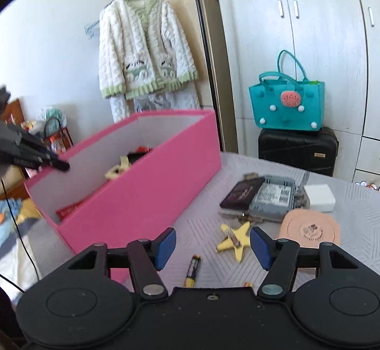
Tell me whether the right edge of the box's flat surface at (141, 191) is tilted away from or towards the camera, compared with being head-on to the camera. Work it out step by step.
Normal (right, down, forward): x=0.81, y=0.17, z=-0.56
Result: Away.
